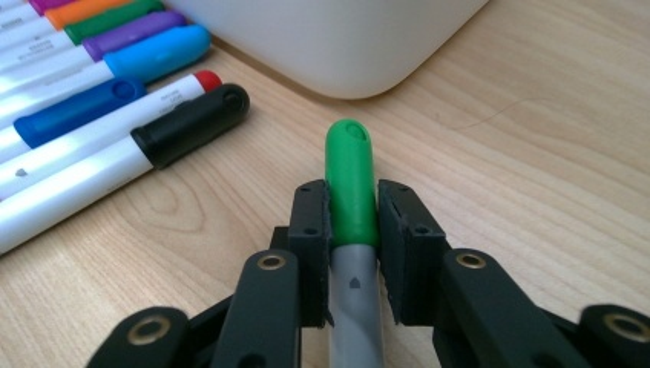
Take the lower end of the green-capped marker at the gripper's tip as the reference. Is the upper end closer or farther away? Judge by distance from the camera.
farther away
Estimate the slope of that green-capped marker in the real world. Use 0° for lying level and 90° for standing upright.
1°
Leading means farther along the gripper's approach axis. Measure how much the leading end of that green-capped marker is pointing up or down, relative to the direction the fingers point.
up by 43°
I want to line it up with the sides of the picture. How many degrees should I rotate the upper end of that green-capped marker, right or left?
turn it right by 4°
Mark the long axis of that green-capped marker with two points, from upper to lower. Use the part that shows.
(347,119) and (356,247)
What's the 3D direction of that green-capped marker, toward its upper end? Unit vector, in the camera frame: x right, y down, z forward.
(-0.02, -0.87, 0.50)
